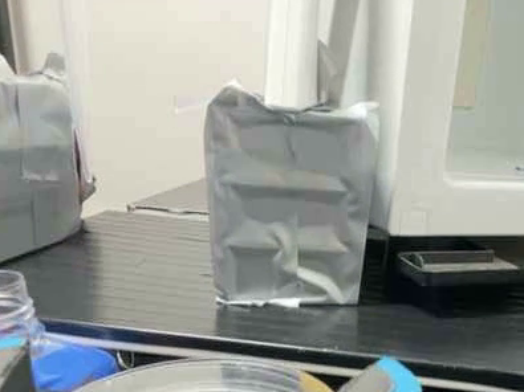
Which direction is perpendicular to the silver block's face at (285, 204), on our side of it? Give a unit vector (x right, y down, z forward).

[-0.05, 0.16, -0.99]

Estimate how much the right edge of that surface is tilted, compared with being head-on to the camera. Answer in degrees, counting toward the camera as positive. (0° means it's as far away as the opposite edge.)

1

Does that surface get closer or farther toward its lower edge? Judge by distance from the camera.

farther

